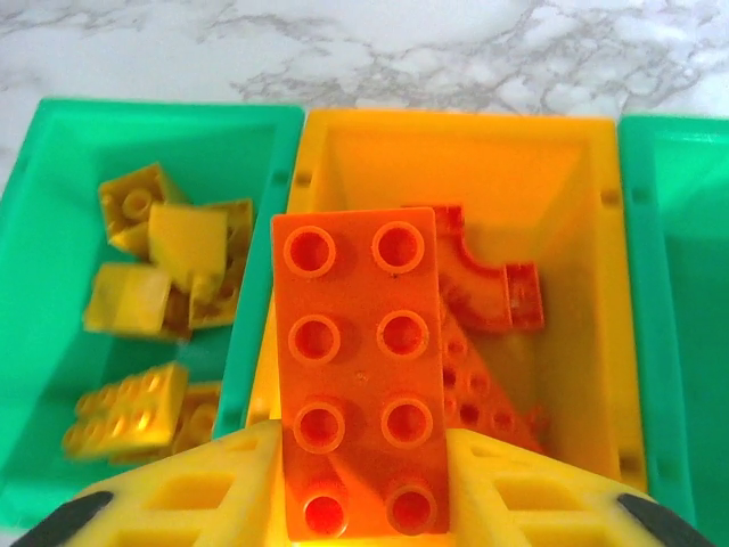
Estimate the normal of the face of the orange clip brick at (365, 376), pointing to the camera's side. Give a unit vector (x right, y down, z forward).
x=0.00, y=-0.04, z=-1.00
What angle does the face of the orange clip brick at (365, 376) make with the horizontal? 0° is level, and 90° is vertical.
18°.
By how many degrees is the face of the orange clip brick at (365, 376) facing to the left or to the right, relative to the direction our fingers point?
Right by 1°.
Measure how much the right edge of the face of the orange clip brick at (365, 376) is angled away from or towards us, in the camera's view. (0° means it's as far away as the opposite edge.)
0°.
